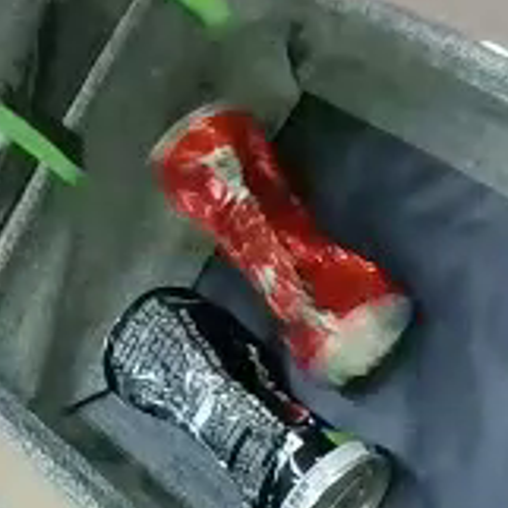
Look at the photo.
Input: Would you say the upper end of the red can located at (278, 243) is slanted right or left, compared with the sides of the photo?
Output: Left
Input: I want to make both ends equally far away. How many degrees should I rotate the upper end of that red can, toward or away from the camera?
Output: Turn it toward the camera by 28 degrees
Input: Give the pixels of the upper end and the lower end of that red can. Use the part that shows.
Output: (179, 120) and (375, 368)
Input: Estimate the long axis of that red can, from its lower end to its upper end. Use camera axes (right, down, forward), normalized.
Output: (-0.54, -0.70, 0.46)
